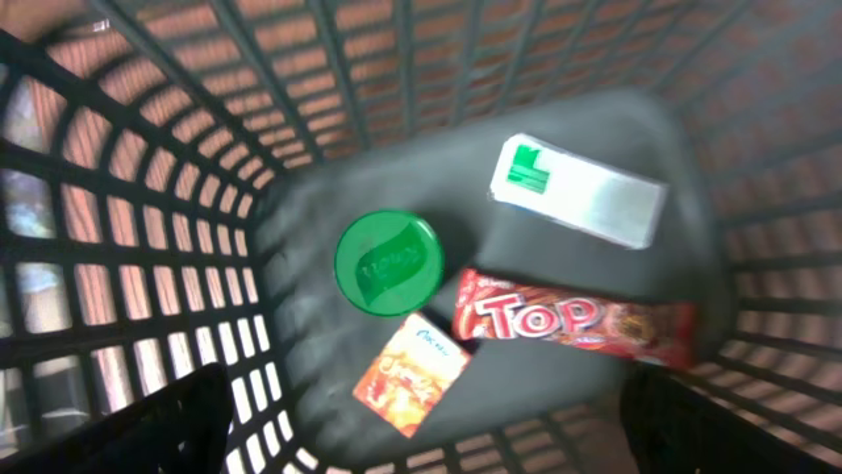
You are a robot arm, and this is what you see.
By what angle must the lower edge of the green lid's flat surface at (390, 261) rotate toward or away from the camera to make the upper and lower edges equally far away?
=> Turn it away from the camera by 6 degrees
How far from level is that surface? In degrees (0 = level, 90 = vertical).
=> 2 degrees
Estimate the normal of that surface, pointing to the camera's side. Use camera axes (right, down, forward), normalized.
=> x=0.01, y=-0.16, z=-0.99
